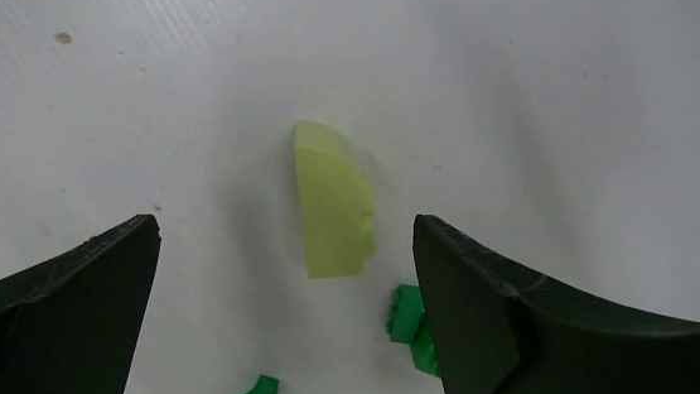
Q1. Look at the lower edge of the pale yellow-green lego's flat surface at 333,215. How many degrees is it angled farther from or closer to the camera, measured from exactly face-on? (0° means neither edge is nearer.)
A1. Farther by 24 degrees.

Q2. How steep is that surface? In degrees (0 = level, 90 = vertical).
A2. 1 degree.

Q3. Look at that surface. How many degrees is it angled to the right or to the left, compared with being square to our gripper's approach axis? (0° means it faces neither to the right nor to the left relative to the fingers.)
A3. Left by 2 degrees.

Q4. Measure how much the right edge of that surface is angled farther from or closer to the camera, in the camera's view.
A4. Farther by 2 degrees.

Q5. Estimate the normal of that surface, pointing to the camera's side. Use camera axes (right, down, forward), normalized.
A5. x=0.07, y=0.37, z=-0.93

